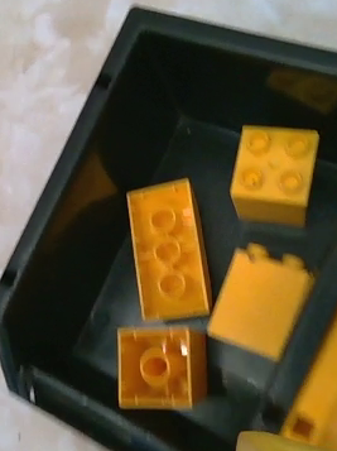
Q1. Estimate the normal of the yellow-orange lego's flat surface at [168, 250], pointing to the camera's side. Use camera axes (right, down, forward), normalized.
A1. x=-0.19, y=-0.27, z=-0.94

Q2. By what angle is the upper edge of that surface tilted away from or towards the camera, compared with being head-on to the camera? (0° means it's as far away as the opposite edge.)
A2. Away by 13 deg

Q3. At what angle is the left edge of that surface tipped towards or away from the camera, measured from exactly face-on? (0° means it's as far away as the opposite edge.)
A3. Away by 11 deg

